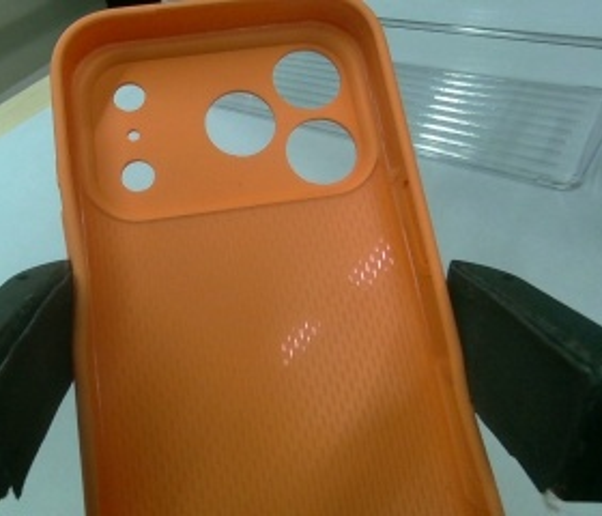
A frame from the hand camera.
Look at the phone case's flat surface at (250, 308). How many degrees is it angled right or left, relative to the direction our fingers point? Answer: 2° right.
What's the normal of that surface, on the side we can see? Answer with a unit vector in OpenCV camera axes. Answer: [0.21, -0.22, -0.95]
